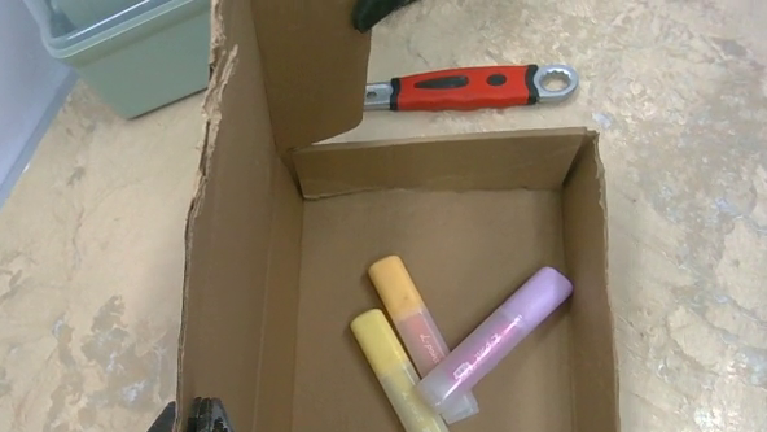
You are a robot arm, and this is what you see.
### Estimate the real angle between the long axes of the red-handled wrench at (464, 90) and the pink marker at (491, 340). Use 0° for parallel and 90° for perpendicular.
47°.

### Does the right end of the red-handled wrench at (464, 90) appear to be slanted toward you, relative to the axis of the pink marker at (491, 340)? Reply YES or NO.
YES

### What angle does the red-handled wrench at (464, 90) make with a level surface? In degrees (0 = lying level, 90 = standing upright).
2°.

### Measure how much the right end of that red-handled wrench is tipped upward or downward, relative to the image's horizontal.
4° upward.

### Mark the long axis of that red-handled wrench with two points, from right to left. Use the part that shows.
(578, 82) and (364, 96)

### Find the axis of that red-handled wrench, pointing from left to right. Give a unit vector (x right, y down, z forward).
x=1.00, y=0.01, z=-0.05

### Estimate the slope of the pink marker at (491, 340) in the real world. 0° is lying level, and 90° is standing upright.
2°.

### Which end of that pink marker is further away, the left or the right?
The right end.

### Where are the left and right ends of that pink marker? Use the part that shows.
(425, 400) and (563, 276)

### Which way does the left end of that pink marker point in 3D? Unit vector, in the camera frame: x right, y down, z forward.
x=-0.70, y=0.65, z=-0.28

